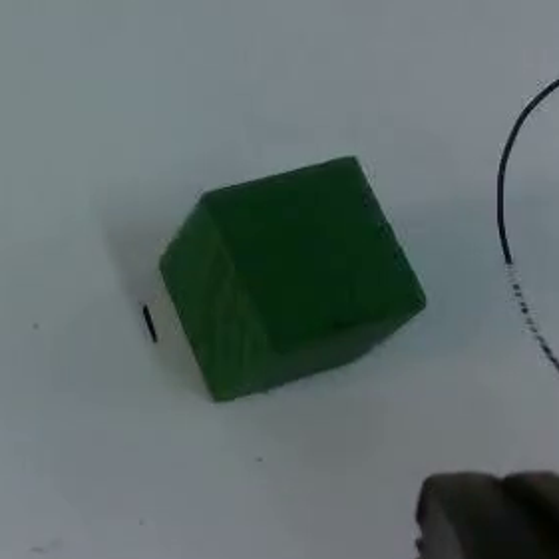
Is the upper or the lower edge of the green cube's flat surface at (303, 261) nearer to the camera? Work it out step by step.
Normal (right, down, forward): x=0.30, y=-0.38, z=-0.88
Result: The lower edge.
